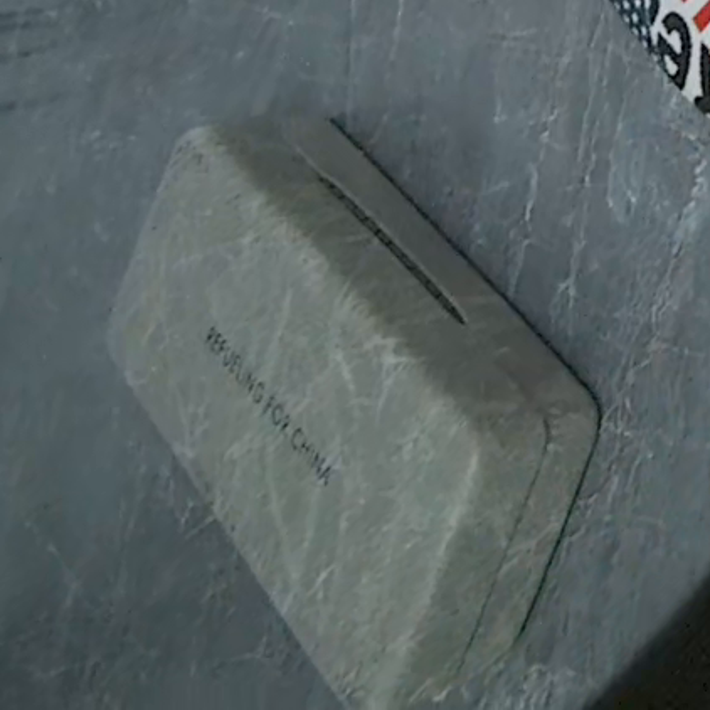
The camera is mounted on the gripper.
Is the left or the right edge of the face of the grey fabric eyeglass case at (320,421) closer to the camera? The right edge
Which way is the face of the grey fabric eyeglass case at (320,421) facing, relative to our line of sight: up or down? Down
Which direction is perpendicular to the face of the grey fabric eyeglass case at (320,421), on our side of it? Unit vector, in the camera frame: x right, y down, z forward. (-0.87, 0.10, -0.48)
